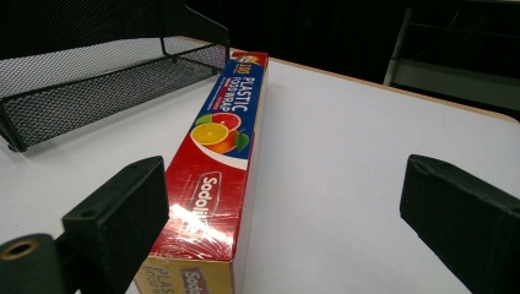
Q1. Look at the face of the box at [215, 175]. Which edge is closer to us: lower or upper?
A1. the lower edge

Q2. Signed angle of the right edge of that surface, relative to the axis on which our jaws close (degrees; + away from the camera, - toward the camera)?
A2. 1

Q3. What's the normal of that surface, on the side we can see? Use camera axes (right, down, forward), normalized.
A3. (0.03, -0.81, -0.58)

